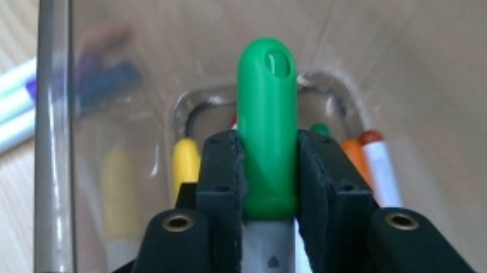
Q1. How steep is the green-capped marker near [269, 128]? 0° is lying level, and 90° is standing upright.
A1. 8 degrees

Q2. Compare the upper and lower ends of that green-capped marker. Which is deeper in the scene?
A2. upper

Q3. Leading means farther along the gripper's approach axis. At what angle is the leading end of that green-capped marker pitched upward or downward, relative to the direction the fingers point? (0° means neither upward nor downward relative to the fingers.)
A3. up by 60 degrees

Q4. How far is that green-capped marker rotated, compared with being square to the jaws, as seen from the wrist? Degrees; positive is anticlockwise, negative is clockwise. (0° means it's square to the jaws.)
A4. 1

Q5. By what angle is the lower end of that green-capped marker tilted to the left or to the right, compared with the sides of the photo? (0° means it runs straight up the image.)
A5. right by 1 degree

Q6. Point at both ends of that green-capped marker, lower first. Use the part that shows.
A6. [271, 218] and [266, 38]

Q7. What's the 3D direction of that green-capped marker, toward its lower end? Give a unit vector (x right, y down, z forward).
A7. (0.01, 0.98, -0.21)

